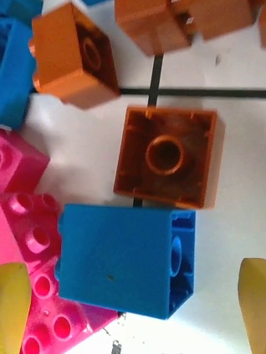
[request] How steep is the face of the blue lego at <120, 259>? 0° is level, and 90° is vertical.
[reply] 0°
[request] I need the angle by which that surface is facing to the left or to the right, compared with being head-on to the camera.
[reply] 26° to the left
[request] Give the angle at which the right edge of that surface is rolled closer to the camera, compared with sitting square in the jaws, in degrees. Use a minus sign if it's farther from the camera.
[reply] 24
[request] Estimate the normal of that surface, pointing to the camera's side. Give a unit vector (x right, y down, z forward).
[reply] (-0.40, -0.08, -0.91)
